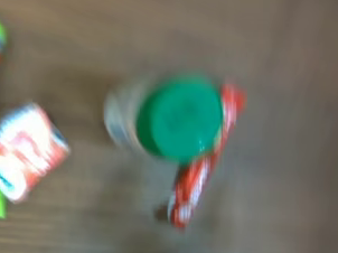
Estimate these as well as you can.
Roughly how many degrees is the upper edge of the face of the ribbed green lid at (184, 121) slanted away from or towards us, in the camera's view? Towards by 4 degrees.
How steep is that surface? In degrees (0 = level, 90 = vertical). 1 degree.
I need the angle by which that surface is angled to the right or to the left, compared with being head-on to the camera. Right by 38 degrees.
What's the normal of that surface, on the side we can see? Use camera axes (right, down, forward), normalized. (0.58, 0.06, -0.81)
